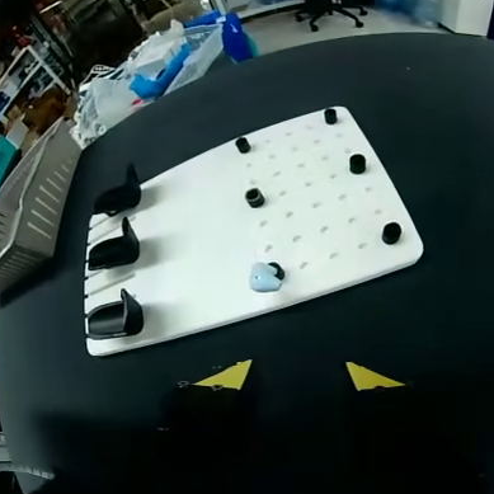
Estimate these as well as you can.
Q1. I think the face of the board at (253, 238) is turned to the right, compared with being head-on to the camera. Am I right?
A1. Nope

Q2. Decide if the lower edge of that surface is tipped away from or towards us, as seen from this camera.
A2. Towards

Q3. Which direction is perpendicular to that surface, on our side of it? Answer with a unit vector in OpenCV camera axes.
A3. (-0.35, -0.35, -0.87)

